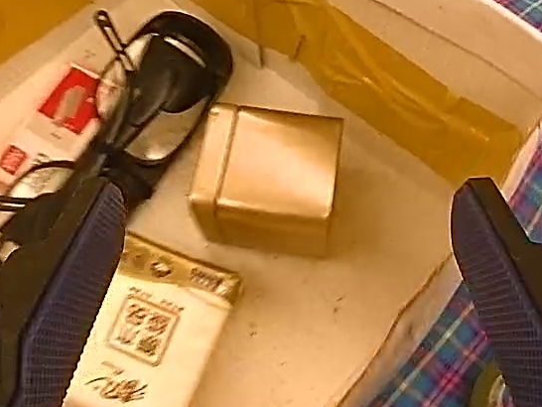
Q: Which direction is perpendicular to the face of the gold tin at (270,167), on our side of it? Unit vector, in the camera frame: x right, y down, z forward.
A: x=-0.05, y=-0.31, z=-0.95
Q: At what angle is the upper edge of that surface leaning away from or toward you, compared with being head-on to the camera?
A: 22 degrees away.
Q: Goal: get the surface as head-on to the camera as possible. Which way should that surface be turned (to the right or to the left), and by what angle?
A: Turn it 3 degrees right.
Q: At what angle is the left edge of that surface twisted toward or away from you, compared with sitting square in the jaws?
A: 2 degrees away.
